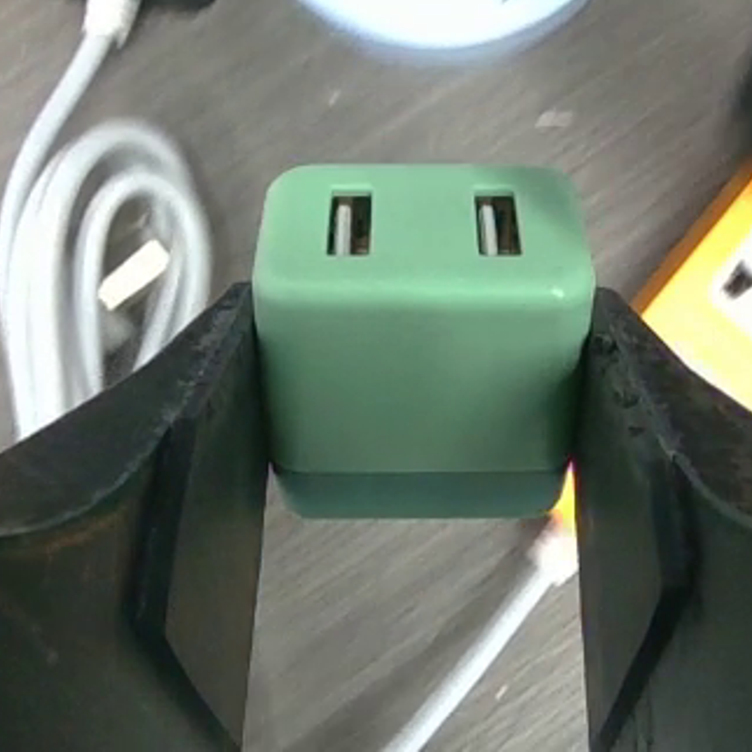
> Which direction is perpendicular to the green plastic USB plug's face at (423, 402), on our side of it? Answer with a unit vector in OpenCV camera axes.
(-0.03, 0.67, -0.74)
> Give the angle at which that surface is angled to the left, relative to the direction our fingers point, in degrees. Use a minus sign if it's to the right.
-1
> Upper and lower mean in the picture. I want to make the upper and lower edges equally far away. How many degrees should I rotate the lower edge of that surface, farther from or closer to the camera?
turn it 43 degrees closer to the camera
